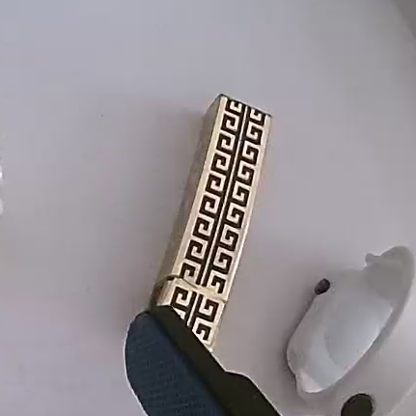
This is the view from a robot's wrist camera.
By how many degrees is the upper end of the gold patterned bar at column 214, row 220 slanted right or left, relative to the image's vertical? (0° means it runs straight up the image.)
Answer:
16° right
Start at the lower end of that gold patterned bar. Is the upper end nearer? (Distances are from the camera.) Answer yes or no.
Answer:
no
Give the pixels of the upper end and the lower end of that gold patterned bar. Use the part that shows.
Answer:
column 245, row 99 and column 174, row 338
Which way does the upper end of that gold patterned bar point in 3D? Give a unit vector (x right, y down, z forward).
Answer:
[0.26, -0.87, 0.42]
